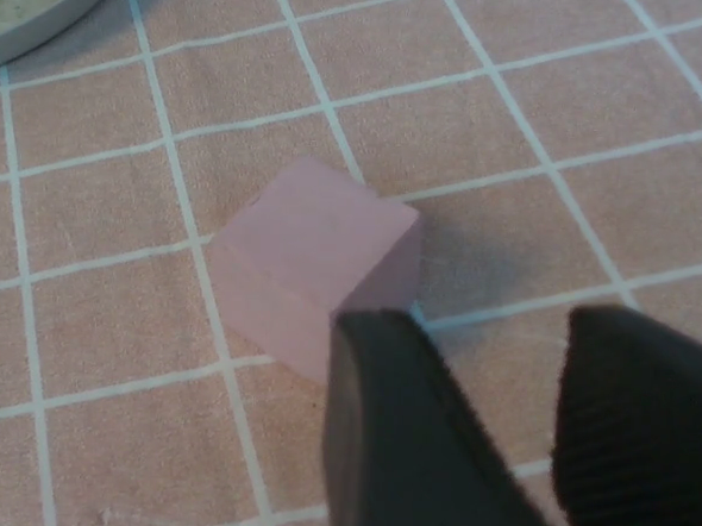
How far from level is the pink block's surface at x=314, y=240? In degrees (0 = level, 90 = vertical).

2 degrees.

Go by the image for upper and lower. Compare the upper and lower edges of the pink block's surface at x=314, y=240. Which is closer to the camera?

Lower.

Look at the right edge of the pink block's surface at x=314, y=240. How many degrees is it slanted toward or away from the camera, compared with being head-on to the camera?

Toward by 4 degrees.

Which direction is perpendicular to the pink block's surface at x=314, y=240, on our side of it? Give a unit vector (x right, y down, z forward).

x=-0.02, y=-0.61, z=-0.80

